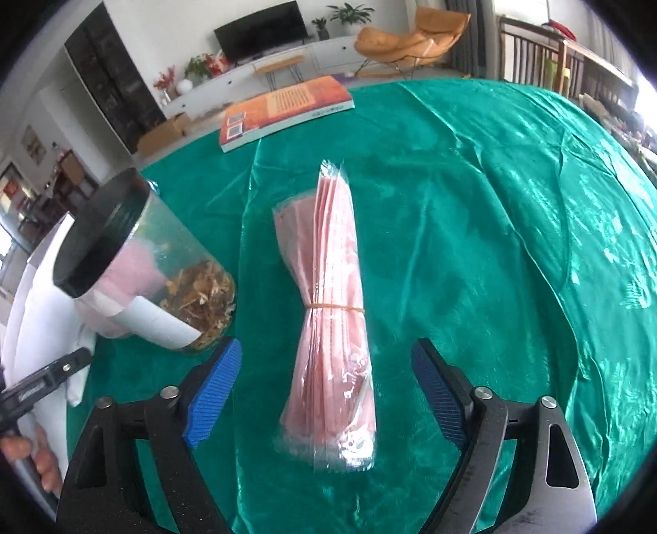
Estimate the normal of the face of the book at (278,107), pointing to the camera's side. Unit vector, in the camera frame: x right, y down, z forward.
(-0.20, -0.47, -0.86)
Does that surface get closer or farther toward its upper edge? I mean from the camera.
Farther.
